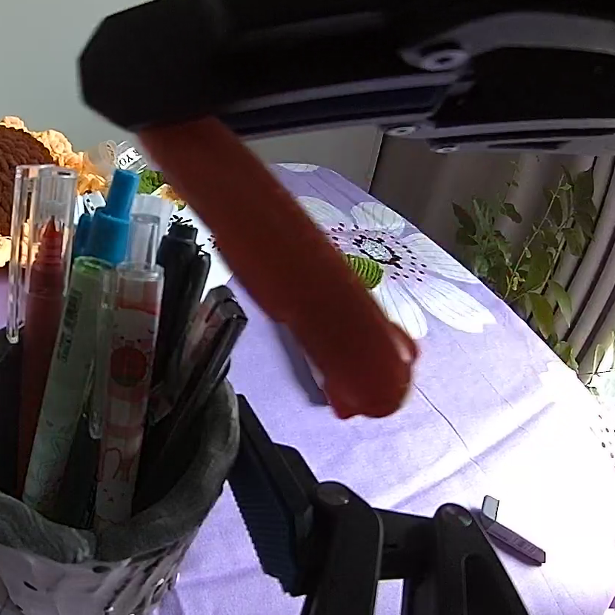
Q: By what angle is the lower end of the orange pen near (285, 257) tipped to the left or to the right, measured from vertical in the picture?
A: to the right by 37 degrees
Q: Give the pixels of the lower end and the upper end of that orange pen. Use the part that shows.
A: (392, 414) and (162, 112)
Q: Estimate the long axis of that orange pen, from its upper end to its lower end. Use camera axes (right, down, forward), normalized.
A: (0.60, 0.80, 0.04)
